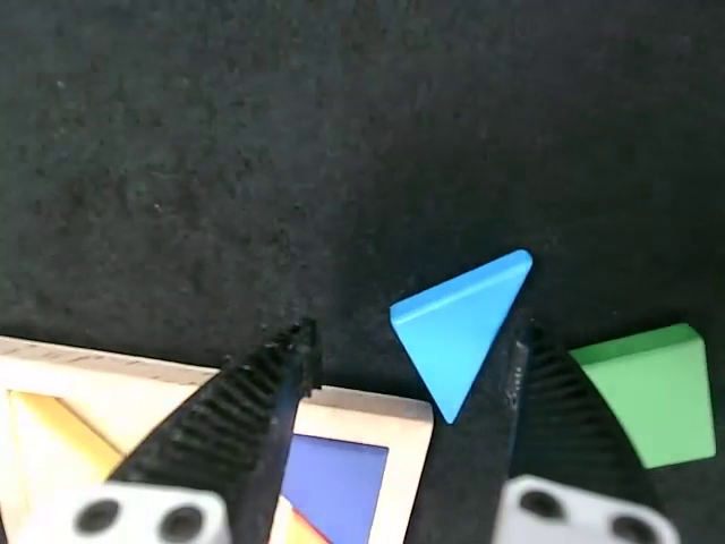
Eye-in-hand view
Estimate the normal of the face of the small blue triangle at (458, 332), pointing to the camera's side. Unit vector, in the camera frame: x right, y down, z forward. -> (-0.05, 0.45, -0.89)
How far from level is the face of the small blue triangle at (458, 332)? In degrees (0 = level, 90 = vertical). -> 2 degrees.
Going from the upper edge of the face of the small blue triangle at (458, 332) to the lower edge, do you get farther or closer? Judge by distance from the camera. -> Farther.
